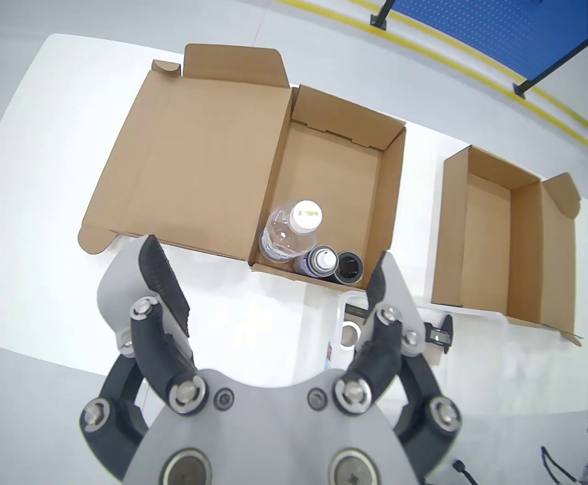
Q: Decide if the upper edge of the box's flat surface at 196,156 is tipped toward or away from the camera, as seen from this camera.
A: away
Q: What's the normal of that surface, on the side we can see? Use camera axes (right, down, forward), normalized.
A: x=0.03, y=-0.21, z=-0.98
